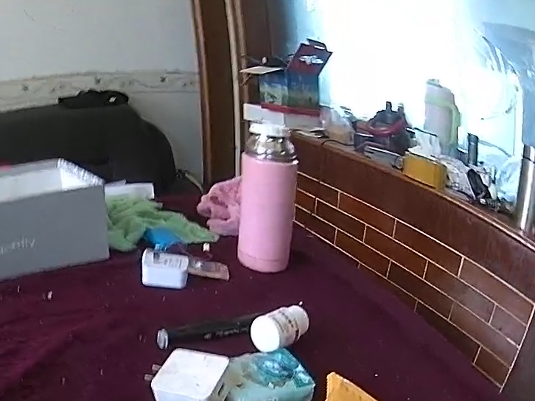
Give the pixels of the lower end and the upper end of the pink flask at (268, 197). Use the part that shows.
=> (262, 272) and (270, 124)
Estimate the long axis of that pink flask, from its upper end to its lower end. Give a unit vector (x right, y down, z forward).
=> (-0.11, 0.97, 0.22)
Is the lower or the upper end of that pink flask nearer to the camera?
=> the upper end
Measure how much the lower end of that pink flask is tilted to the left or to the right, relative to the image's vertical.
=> to the left by 3°
